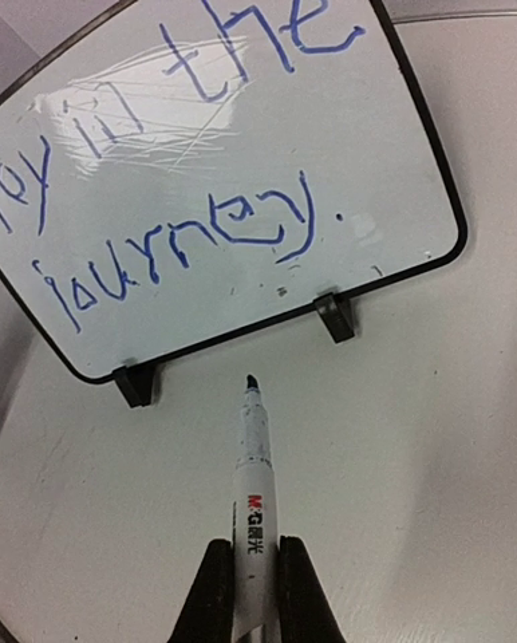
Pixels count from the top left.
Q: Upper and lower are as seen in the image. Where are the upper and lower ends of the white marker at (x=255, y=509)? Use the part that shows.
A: (x=254, y=375) and (x=256, y=642)
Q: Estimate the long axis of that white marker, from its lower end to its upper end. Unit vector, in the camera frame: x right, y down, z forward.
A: (-0.01, -0.52, 0.86)
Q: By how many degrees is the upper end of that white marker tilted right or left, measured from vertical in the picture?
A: 1° left
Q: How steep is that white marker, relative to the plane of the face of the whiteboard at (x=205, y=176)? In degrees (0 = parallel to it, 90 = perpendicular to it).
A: 79°
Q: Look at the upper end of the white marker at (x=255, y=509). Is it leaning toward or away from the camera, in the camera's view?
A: away from the camera
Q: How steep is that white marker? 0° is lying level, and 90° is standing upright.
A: 26°
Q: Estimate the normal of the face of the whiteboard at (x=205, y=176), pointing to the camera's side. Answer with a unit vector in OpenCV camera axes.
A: (-0.14, 0.61, -0.78)
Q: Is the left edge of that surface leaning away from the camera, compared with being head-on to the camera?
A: yes
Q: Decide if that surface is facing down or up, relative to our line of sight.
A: down
